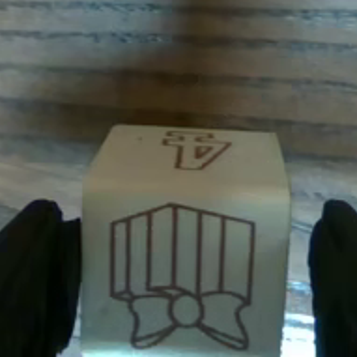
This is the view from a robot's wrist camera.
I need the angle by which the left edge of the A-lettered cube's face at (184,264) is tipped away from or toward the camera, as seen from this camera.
away from the camera by 4°
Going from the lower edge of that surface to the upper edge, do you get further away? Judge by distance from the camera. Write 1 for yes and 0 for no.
0
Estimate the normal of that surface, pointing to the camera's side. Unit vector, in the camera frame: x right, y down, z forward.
x=-0.08, y=0.35, z=-0.94
